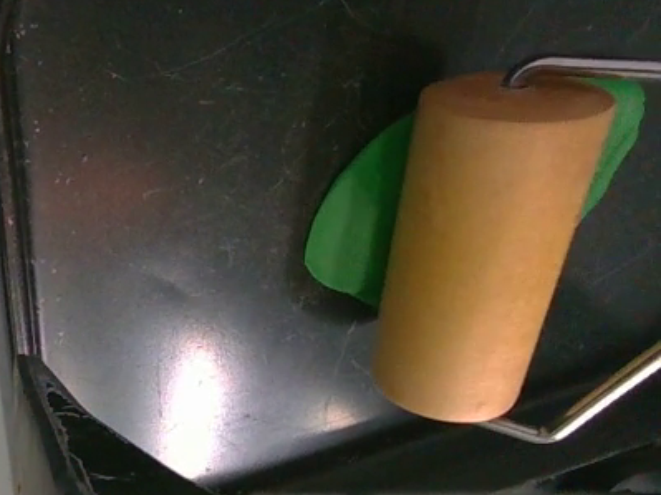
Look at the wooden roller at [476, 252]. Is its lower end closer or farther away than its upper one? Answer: farther away
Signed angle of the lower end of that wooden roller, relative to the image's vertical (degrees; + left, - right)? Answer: 12
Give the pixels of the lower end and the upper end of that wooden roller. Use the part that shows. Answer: [442, 421] and [513, 74]
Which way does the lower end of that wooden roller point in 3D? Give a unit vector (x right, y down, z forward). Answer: x=-0.06, y=0.88, z=0.47
